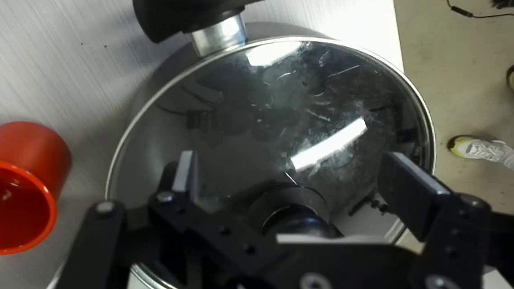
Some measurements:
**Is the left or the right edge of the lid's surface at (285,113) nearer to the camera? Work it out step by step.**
Normal (right, down, forward): x=0.18, y=0.46, z=-0.87
Result: Left.

